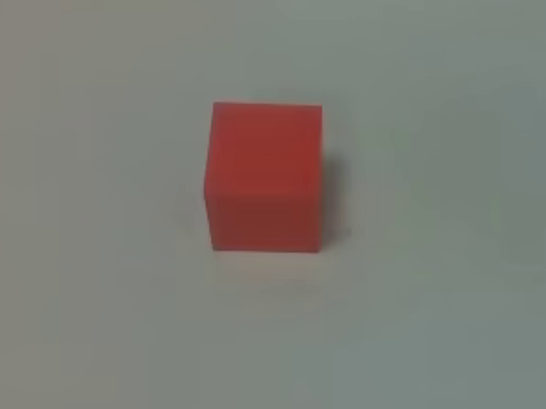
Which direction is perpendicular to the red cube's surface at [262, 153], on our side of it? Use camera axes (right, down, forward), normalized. x=0.01, y=-0.58, z=-0.81
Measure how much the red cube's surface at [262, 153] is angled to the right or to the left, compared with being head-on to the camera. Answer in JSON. {"direction": "none", "degrees": 0}
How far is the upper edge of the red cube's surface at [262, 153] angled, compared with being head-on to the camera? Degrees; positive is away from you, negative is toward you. 38
